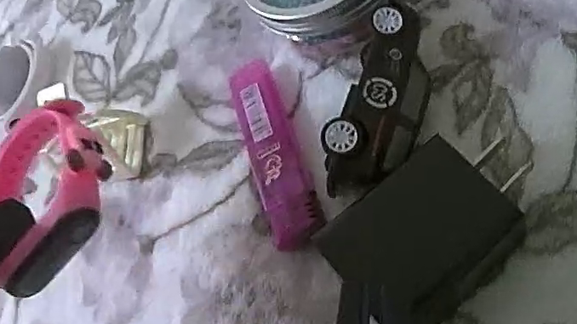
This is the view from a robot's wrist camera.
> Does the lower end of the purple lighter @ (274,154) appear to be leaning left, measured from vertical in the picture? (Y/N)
N
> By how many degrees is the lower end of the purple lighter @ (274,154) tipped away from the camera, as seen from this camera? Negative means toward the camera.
-32
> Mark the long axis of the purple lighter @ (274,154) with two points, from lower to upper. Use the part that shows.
(304,246) and (245,63)
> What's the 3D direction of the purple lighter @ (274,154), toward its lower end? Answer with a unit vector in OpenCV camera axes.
[0.28, 0.82, -0.49]
